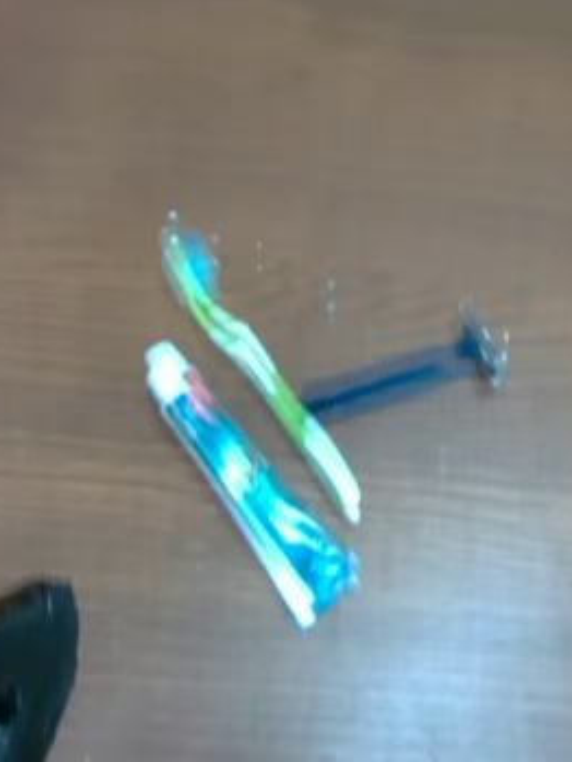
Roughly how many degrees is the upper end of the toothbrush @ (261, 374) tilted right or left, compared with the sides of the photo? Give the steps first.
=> Ends: upper (152, 224); lower (366, 515)
Result: Left by 36 degrees.
